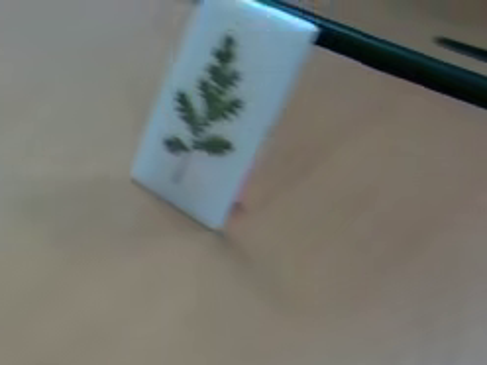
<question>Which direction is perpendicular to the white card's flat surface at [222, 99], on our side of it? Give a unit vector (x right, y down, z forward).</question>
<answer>x=-0.50, y=0.16, z=-0.85</answer>
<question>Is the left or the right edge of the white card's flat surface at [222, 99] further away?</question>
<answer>The left edge.</answer>
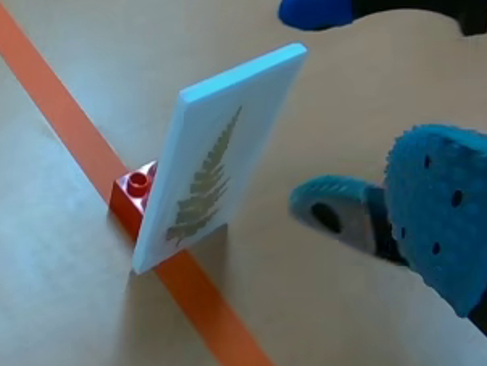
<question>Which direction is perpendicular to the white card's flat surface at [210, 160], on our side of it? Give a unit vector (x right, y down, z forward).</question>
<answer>x=0.66, y=0.69, z=-0.30</answer>
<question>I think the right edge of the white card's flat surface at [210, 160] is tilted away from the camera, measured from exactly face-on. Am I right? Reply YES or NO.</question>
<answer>YES</answer>
